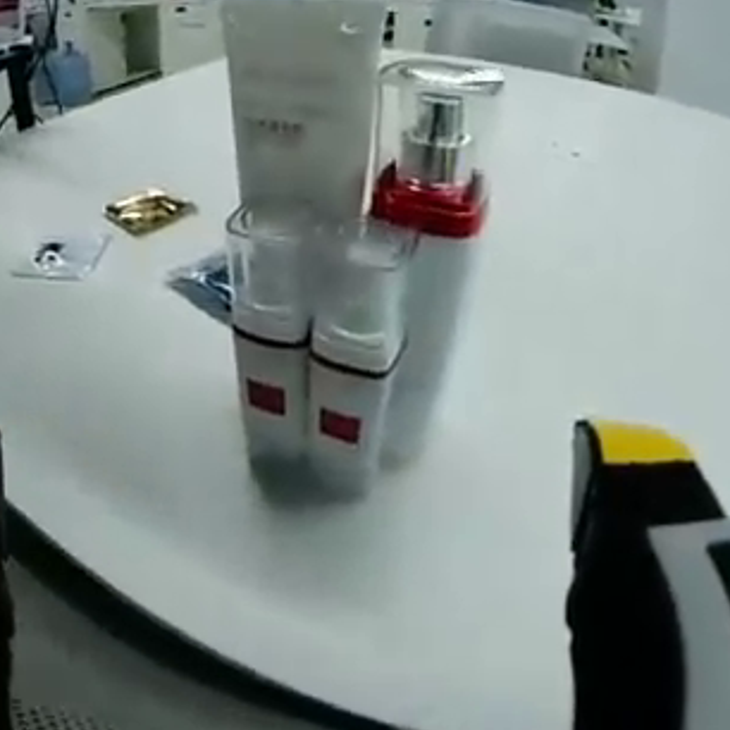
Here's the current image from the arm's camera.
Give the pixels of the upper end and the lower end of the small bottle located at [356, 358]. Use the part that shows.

[370, 220] and [338, 494]

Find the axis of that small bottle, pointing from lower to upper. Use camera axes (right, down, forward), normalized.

(0.09, -0.78, -0.62)

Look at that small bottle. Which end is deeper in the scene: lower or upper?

The lower end.

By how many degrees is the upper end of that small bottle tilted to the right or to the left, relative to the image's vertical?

To the right by 7°.

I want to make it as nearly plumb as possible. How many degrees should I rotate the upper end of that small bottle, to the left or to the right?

Turn it to the left by 1°.

